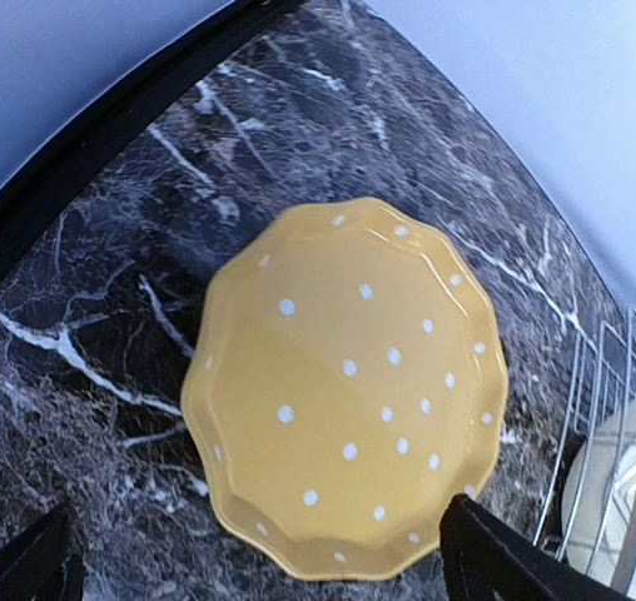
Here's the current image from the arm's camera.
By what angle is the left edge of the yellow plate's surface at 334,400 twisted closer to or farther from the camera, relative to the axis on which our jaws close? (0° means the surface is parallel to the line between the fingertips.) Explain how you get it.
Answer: Normal (right, down, forward): (0.48, -0.17, -0.86)
Line between the fingertips: (0.99, -0.02, 0.13)
Result: 21 deg closer
